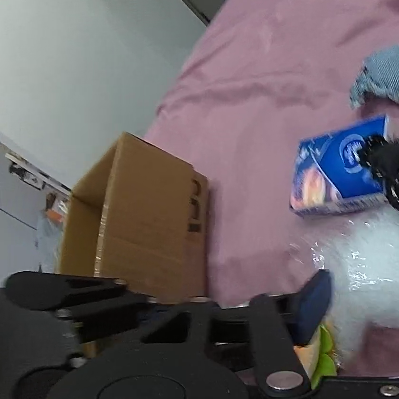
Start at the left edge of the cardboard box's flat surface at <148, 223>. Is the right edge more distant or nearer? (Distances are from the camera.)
More distant.
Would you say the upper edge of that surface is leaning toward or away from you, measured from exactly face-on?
Away from me.
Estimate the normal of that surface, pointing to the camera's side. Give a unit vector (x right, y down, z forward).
[0.57, -0.34, -0.75]
